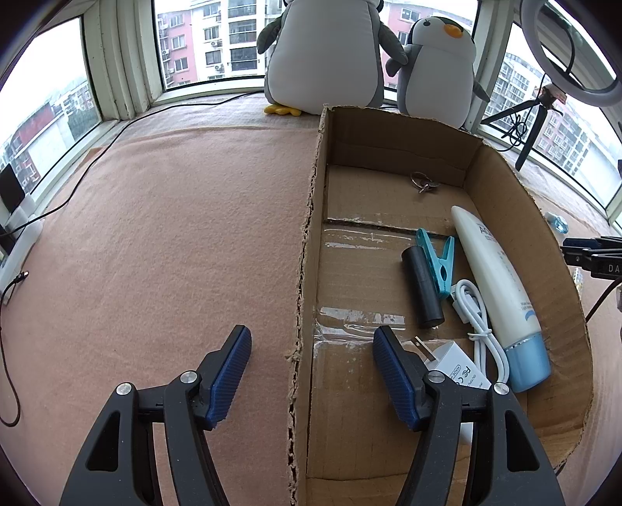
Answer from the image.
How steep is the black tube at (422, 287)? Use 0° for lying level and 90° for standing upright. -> 0°
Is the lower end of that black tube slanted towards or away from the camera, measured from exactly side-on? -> towards
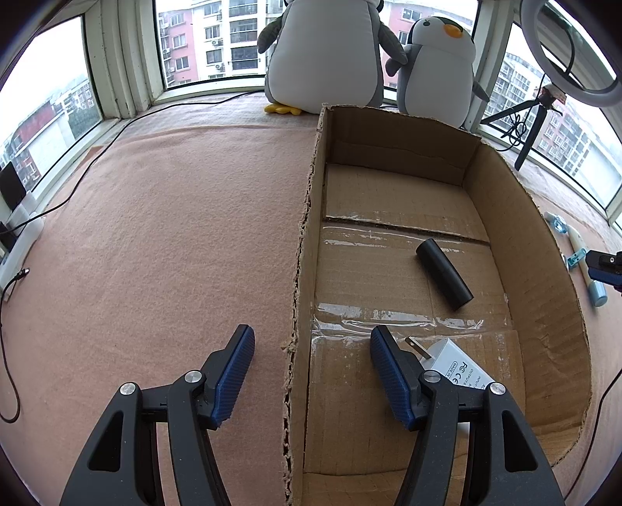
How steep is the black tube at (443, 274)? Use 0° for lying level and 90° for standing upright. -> 0°
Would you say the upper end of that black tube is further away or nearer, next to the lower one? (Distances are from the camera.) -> further away
